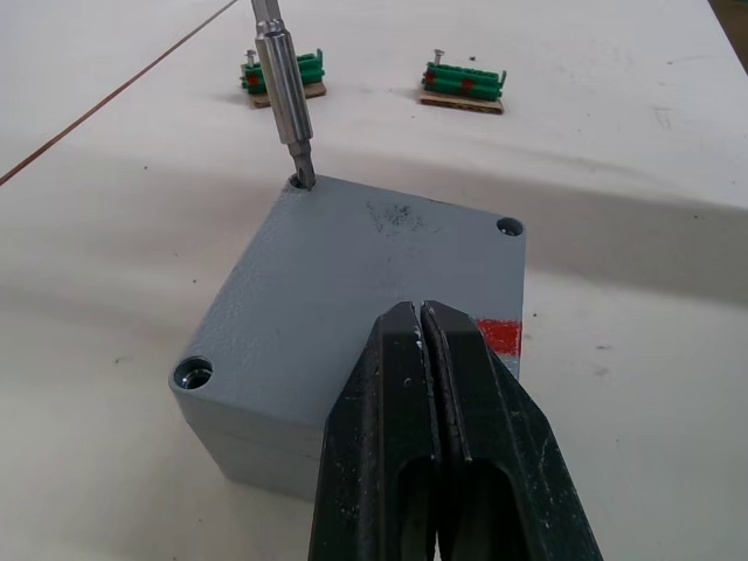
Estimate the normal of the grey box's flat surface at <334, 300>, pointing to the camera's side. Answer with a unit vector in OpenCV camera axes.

[0.10, -0.63, -0.77]

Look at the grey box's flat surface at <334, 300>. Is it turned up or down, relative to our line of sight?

Up.

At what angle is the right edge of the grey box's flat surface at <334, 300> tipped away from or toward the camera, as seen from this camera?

3 degrees away from the camera.

